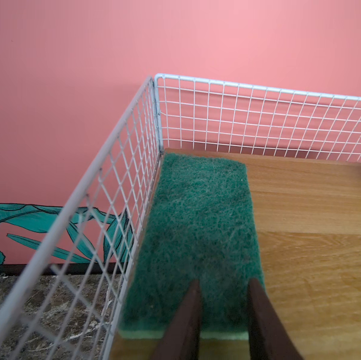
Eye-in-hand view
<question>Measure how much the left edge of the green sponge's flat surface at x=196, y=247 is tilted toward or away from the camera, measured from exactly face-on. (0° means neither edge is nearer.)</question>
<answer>Toward the camera by 3 degrees</answer>
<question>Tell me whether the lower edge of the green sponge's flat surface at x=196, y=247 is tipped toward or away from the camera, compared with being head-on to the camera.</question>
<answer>Toward the camera</answer>
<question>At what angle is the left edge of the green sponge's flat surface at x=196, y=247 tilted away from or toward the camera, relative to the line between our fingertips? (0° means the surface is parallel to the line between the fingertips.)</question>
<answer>Toward the camera by 8 degrees</answer>
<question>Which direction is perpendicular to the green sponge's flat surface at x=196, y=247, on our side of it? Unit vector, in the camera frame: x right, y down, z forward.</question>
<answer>x=0.00, y=-0.71, z=-0.70</answer>
